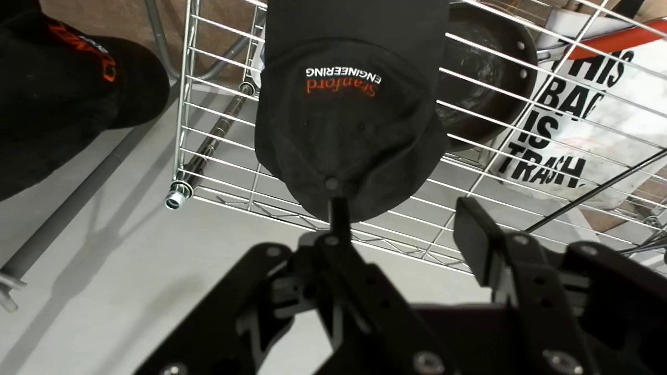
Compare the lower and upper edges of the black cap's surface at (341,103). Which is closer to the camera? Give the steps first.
Normal (right, down, forward): x=-0.05, y=0.45, z=-0.89
Result: Upper

